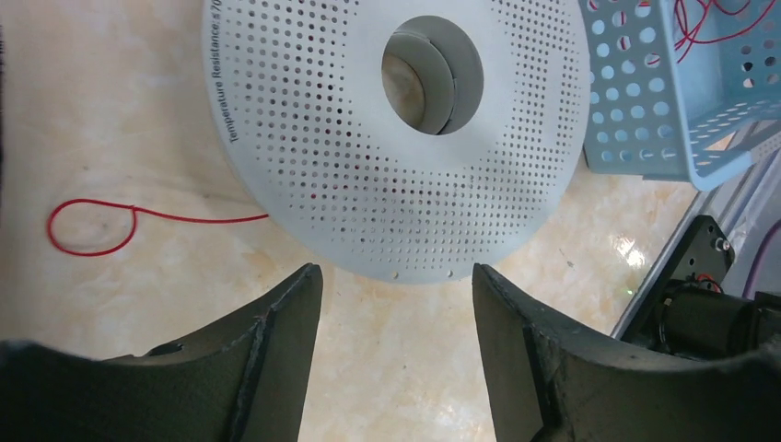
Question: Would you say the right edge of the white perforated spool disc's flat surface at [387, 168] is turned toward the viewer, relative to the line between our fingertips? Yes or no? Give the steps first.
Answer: Normal (right, down, forward): x=0.39, y=0.09, z=-0.92
Line between the fingertips: x=1.00, y=0.00, z=-0.02
Result: No.

